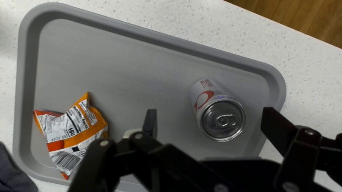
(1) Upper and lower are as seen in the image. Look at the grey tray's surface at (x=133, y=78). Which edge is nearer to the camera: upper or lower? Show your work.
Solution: Normal (right, down, forward): [0.03, 0.31, -0.95]
Result: upper
